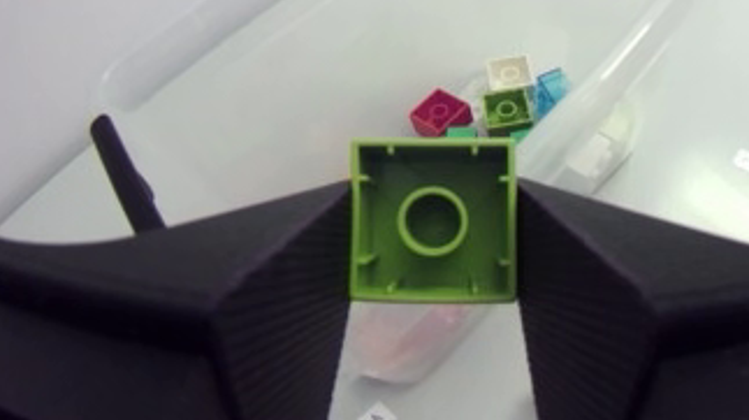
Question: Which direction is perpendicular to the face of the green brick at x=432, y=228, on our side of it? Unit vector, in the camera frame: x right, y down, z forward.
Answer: x=-0.19, y=-0.09, z=-0.98

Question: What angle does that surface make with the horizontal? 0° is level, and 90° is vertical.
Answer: 24 deg

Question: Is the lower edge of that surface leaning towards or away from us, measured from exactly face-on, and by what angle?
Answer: towards by 3 deg

